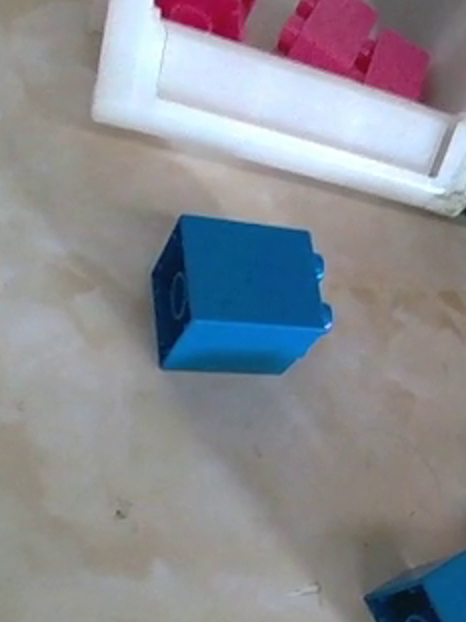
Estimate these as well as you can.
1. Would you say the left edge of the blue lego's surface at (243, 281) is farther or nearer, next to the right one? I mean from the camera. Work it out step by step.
Normal (right, down, forward): [0.33, -0.47, -0.82]
Result: nearer
